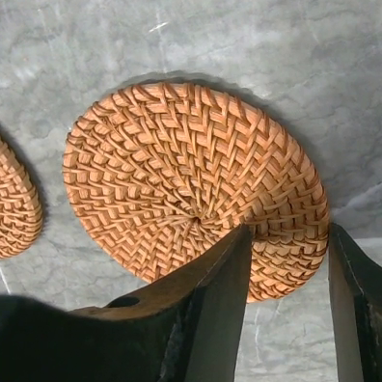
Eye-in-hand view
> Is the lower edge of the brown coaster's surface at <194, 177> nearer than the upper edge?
No.
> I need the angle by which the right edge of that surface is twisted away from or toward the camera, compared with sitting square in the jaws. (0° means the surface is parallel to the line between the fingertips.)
8 deg toward.
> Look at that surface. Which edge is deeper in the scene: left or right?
Left.
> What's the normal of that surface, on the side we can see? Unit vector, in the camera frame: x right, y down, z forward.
(-0.38, 0.56, -0.74)
